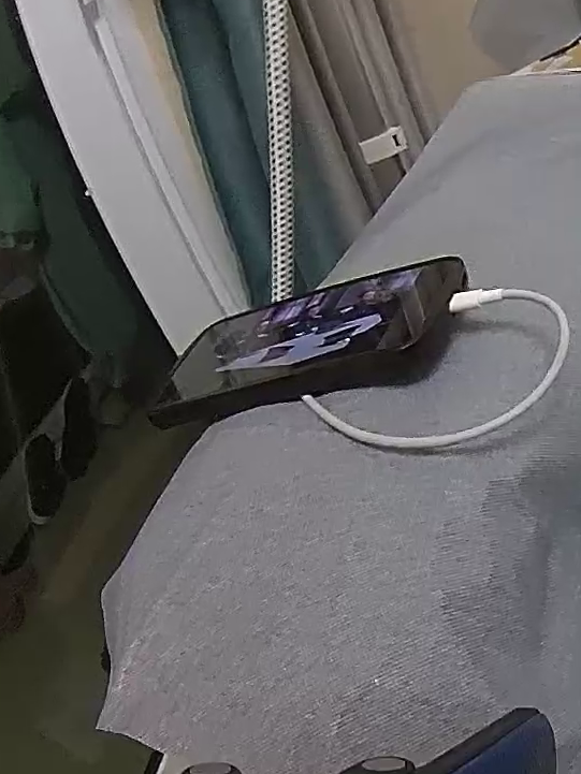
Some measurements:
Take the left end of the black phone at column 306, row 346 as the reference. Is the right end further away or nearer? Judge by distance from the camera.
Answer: nearer
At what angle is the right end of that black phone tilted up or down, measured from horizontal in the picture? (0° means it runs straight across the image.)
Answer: 16 deg up
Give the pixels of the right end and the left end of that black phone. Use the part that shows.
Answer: column 474, row 302 and column 144, row 400
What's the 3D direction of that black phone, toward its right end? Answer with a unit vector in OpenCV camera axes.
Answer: x=0.83, y=-0.20, z=-0.52
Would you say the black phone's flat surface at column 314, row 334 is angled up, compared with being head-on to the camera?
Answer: yes
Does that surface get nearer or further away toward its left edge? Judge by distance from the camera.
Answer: further away
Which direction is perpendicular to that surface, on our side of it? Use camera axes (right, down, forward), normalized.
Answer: x=-0.46, y=-0.77, z=-0.44
